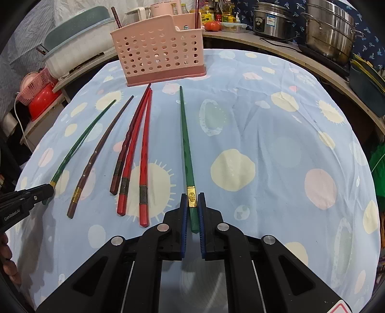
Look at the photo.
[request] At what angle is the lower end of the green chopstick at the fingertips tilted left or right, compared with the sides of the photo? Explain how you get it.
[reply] Ends: lower 196,233; upper 180,86
Result: 6 degrees right.
